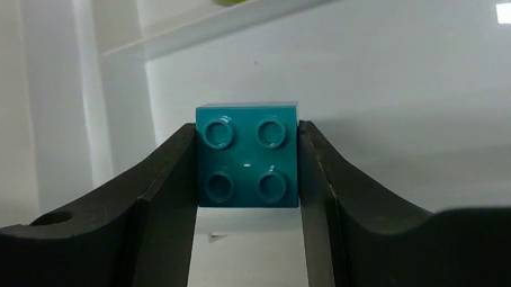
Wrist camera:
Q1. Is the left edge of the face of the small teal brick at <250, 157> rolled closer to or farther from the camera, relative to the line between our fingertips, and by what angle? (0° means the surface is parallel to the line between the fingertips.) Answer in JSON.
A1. {"direction": "farther", "degrees": 6}

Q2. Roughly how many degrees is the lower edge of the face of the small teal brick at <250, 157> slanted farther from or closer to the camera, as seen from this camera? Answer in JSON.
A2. {"direction": "farther", "degrees": 2}

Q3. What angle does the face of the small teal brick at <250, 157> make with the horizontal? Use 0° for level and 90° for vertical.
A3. 26 deg

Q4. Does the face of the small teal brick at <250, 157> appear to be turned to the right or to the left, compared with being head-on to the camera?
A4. Left

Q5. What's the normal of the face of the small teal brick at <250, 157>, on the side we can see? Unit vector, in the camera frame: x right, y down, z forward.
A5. x=-0.14, y=0.01, z=-0.99

